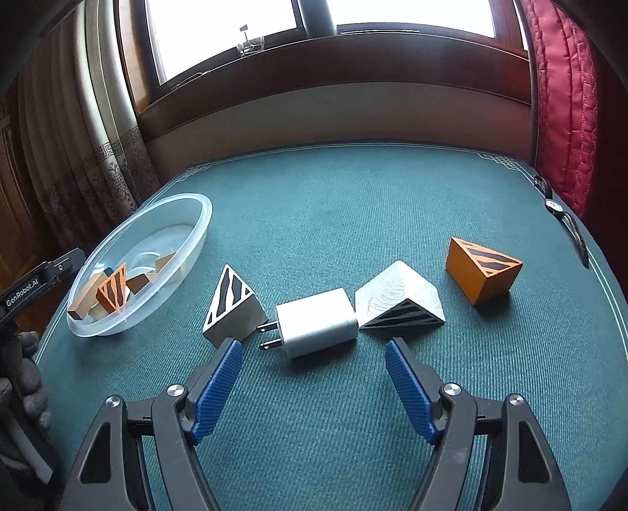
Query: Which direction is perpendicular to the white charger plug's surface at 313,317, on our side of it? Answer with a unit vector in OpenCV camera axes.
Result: x=-0.12, y=-0.73, z=-0.67
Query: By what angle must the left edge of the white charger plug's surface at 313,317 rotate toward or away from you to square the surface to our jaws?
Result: turn it toward me by 7°
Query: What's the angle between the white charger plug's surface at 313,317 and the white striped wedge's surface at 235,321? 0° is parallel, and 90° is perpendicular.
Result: 86°
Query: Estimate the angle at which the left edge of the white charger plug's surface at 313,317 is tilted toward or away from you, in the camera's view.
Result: away by 8°
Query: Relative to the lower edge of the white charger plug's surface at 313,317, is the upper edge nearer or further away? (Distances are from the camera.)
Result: further away
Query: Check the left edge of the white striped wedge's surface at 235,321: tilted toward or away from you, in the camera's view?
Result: toward
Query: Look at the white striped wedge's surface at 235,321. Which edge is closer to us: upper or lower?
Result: upper
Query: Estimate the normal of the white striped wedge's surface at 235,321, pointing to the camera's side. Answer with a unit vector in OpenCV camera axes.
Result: x=0.66, y=0.39, z=-0.64
